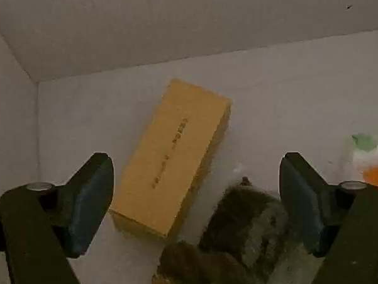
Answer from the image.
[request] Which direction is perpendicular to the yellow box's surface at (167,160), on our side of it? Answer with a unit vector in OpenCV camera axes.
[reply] [-0.06, -0.37, -0.93]
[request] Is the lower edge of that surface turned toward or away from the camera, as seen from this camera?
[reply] Toward the camera
